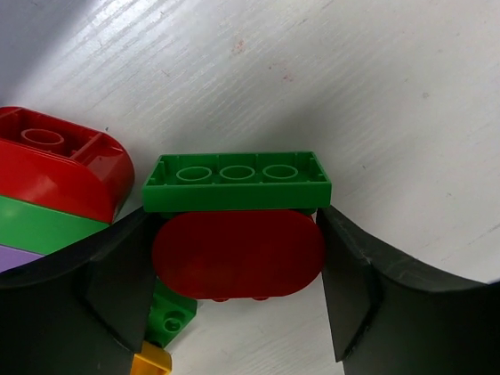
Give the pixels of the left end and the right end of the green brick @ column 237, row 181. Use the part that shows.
column 142, row 185 and column 331, row 178

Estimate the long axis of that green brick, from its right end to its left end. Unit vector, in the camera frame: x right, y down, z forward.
x=-1.00, y=0.04, z=0.00

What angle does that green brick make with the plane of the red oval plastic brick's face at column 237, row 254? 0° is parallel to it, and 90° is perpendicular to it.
0 degrees

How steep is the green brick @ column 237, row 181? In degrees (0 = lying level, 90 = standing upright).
3 degrees

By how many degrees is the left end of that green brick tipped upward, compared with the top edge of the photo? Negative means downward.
-2

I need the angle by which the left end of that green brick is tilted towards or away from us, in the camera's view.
Away by 2 degrees

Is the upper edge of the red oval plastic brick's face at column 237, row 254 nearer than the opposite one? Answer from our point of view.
Yes

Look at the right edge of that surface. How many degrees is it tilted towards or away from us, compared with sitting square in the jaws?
Away by 2 degrees

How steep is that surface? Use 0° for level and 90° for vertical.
3 degrees

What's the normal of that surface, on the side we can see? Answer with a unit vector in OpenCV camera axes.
x=0.02, y=0.40, z=-0.91

